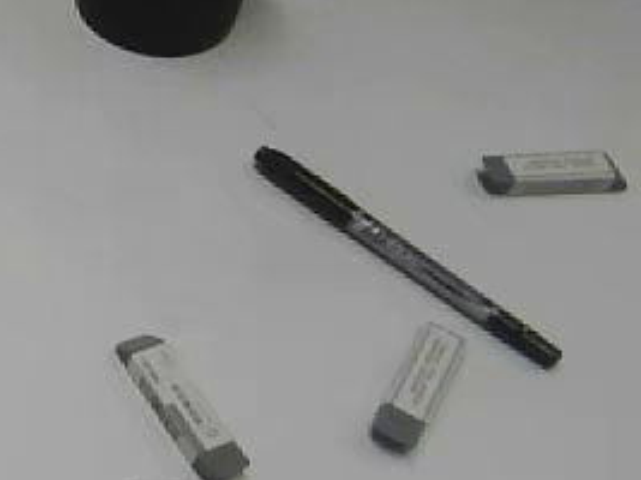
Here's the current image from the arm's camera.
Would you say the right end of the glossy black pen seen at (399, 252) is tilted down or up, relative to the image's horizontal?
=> down
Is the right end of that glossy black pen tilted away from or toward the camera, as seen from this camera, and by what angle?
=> toward the camera by 9 degrees
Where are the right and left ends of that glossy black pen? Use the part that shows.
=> (556, 363) and (255, 152)
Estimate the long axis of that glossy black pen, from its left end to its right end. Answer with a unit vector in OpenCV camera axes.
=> (0.77, 0.60, -0.20)
